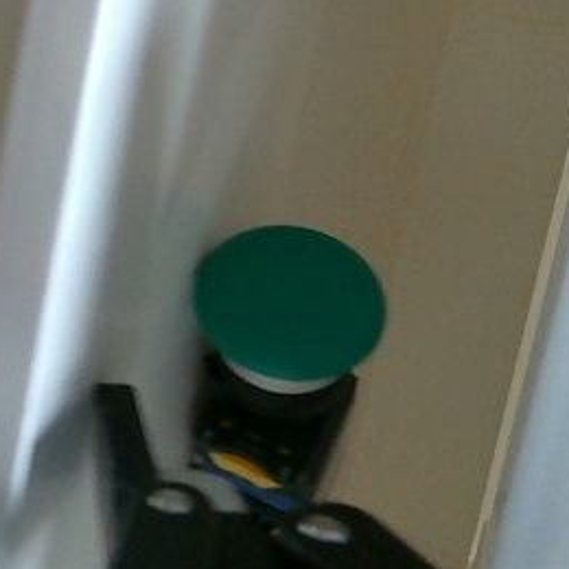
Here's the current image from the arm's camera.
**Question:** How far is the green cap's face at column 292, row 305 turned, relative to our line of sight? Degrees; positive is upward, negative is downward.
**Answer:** 19

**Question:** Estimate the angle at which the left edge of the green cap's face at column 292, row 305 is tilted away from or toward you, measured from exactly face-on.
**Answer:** 7 degrees toward

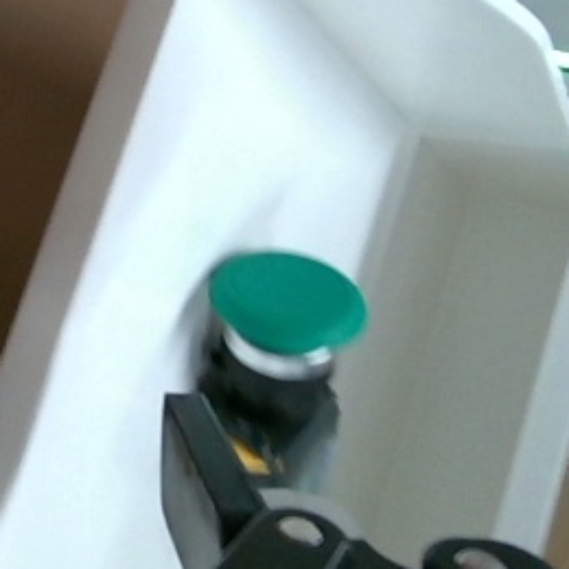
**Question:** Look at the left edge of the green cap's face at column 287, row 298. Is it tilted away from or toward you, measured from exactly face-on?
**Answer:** toward

